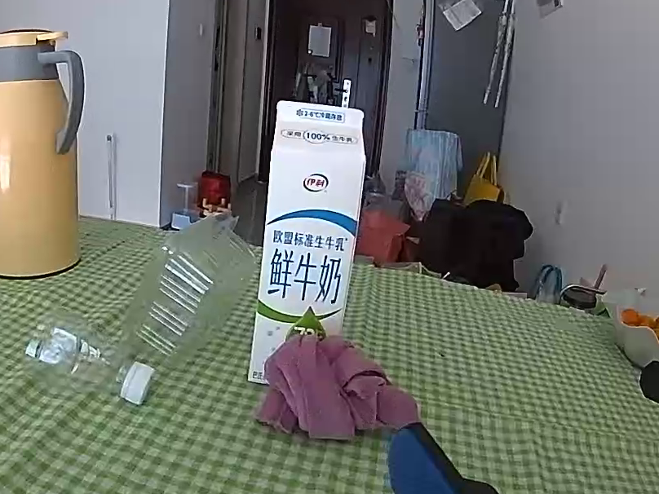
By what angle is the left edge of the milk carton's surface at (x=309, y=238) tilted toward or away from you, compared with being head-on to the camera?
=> 3° toward
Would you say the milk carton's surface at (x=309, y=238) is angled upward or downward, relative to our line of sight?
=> down
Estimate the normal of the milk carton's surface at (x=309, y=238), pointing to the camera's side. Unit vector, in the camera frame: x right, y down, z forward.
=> (0.09, 0.22, -0.97)
